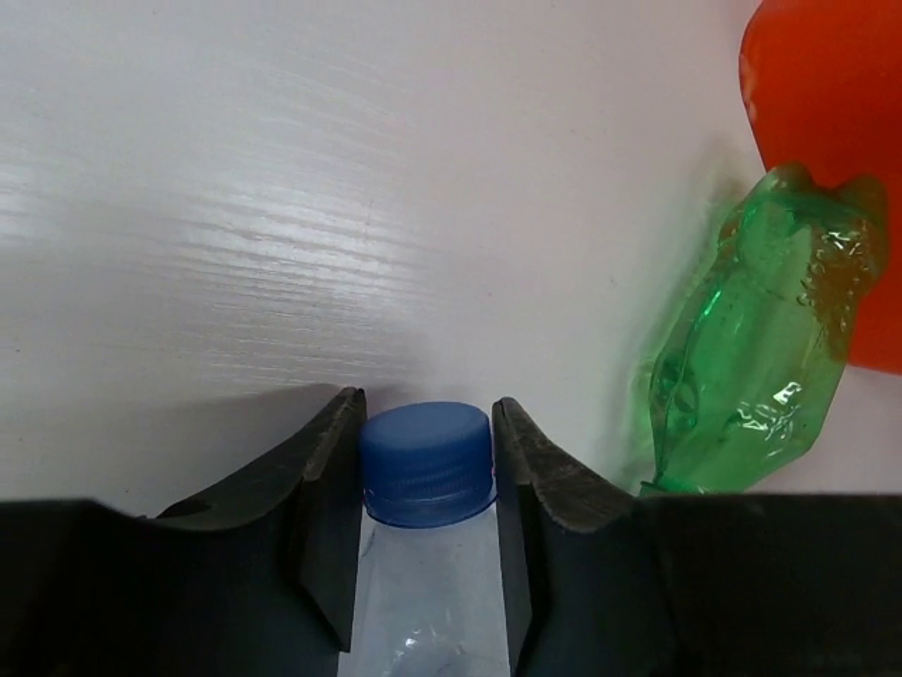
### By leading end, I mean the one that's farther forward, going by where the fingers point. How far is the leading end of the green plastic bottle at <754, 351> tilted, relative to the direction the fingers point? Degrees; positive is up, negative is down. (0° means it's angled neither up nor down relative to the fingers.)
30

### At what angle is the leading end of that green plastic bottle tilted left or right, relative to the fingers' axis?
31° right

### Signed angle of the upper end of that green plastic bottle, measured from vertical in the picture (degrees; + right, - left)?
23

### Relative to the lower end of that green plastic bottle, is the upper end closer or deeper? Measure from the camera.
deeper

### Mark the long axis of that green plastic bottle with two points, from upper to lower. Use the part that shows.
<832, 170> and <683, 514>

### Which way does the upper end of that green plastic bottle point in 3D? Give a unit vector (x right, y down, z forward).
[0.46, -0.88, 0.14]

